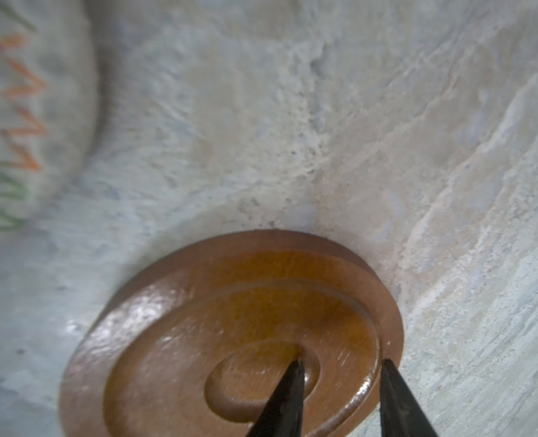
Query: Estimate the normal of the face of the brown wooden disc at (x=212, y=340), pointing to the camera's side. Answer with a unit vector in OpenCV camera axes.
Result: [0.04, 0.38, -0.92]
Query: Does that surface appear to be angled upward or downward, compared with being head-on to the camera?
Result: Downward.
